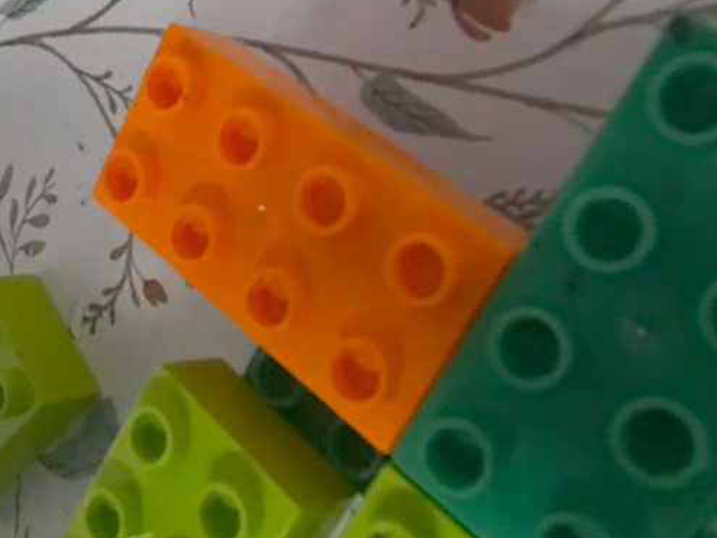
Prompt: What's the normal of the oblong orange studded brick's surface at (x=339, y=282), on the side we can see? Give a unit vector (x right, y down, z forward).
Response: [-0.44, 0.00, -0.90]

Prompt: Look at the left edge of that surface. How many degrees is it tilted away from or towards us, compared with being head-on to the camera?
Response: away from us by 27 degrees

